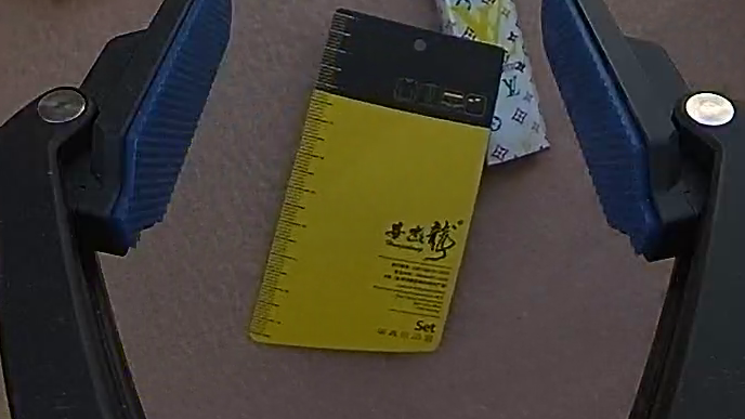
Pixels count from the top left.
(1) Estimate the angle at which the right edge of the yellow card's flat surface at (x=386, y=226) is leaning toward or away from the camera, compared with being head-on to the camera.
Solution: 7° away from the camera
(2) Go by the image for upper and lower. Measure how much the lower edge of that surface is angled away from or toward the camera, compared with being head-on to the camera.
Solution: 9° away from the camera
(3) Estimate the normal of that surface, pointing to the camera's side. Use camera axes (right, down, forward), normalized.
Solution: [0.10, 0.13, -0.99]
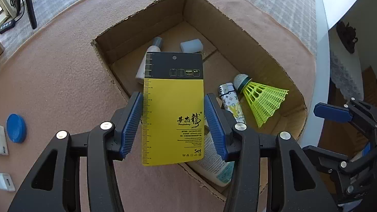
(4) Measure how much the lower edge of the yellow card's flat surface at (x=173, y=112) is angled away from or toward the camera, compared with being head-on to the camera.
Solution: 0°
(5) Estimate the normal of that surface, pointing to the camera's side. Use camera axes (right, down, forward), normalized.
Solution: [0.12, -0.05, -0.99]
